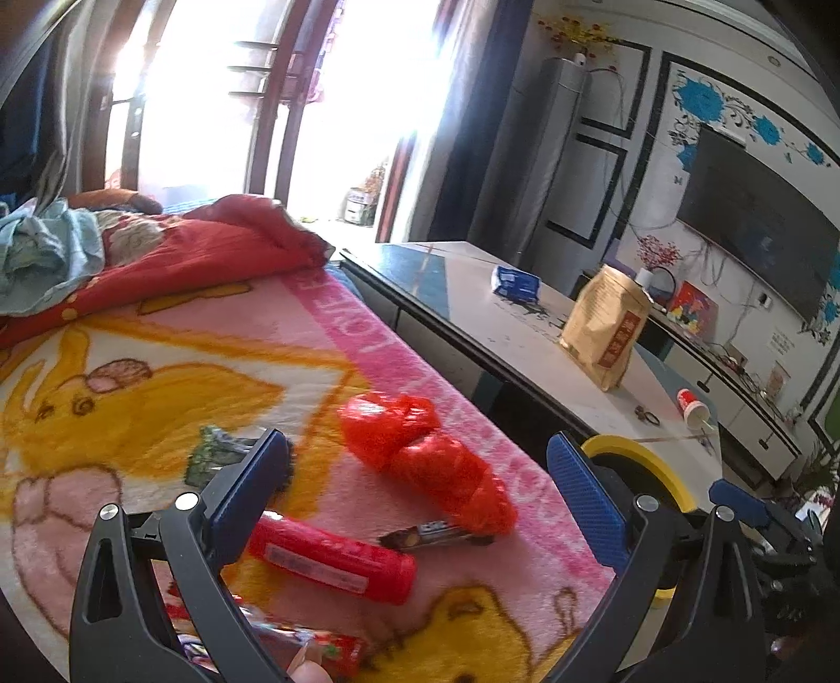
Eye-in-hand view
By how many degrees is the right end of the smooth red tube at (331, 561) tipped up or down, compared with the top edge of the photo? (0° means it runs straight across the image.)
17 degrees down.

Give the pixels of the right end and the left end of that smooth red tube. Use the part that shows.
(415, 581) and (251, 530)

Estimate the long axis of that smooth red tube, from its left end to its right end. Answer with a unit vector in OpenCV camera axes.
x=0.96, y=0.29, z=0.04

